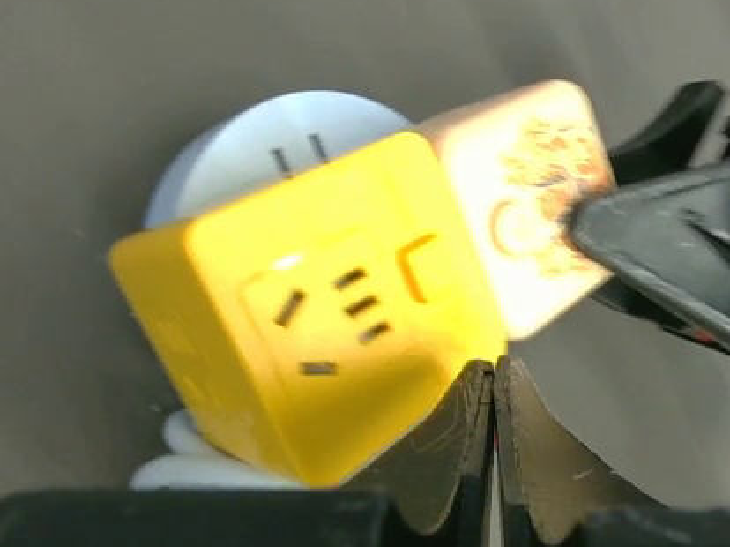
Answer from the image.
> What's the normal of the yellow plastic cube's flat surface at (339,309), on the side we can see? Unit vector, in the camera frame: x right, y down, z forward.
[0.44, -0.06, -0.90]
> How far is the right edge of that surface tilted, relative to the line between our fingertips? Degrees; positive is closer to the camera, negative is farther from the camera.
-37
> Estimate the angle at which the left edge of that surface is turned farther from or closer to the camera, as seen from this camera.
24 degrees closer to the camera.
